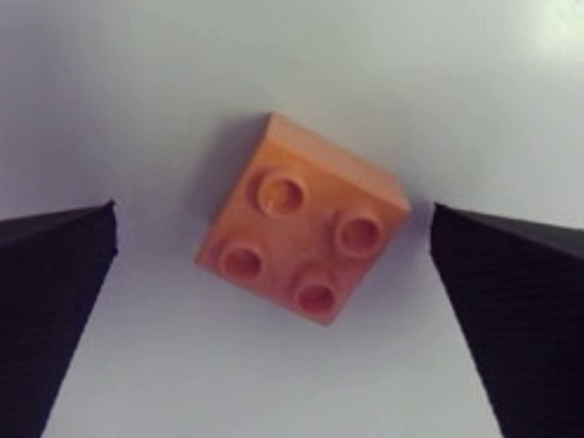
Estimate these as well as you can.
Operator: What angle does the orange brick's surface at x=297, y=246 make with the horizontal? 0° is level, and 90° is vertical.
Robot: 3°
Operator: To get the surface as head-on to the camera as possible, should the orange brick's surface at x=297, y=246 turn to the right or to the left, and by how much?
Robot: 0°
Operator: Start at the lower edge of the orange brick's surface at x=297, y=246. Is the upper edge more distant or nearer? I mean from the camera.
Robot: nearer
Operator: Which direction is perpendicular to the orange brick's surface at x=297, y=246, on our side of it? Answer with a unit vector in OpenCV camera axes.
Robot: [-0.02, 0.36, -0.93]
